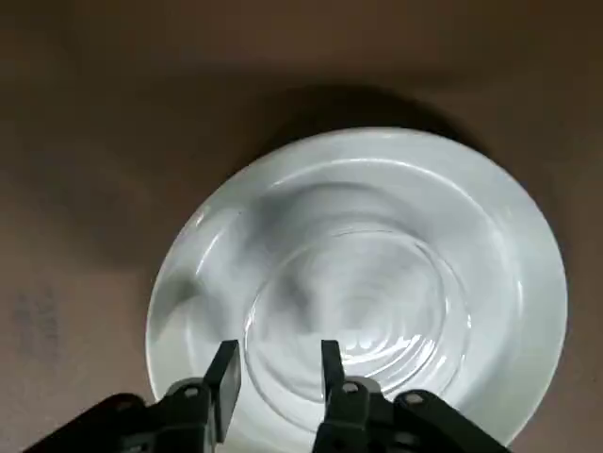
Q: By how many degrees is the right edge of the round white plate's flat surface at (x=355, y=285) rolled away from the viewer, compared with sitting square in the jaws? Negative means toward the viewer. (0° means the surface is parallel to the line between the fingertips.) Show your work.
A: Normal (right, down, forward): [0.11, 0.25, -0.96]
Line between the fingertips: [1.00, -0.01, -0.01]
Result: 7
